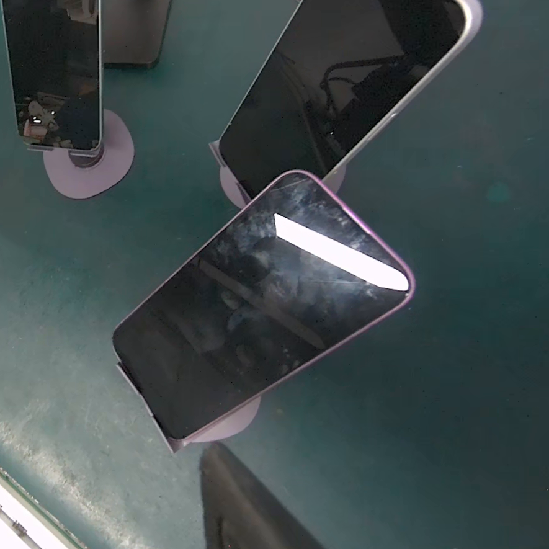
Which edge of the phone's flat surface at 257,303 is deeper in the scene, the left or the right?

Left

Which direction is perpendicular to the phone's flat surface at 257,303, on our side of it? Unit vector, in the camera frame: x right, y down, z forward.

x=-0.25, y=0.09, z=-0.96

